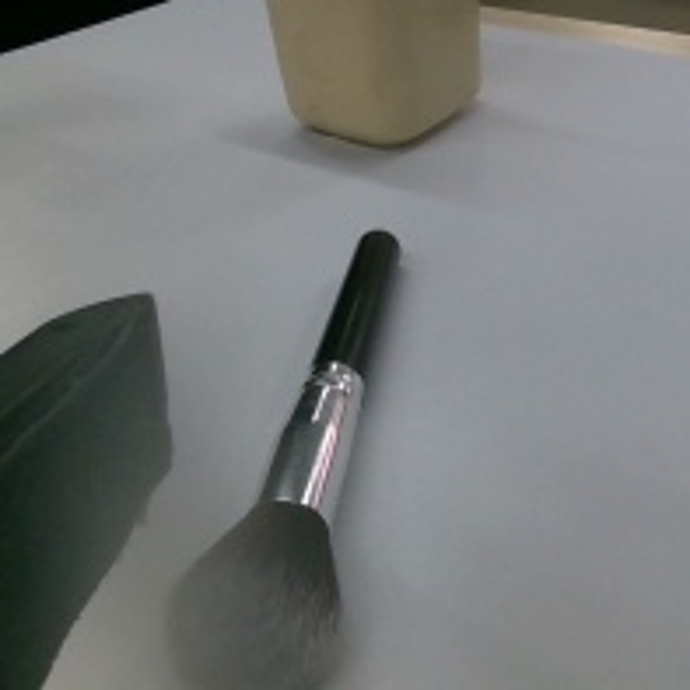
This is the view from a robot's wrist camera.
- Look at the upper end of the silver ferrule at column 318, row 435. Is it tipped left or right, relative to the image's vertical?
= Right.
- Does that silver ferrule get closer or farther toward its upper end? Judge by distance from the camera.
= Farther.
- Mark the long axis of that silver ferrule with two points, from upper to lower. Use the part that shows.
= column 341, row 364 and column 293, row 510
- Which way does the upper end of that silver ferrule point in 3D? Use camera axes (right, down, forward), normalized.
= x=0.22, y=-0.65, z=0.73
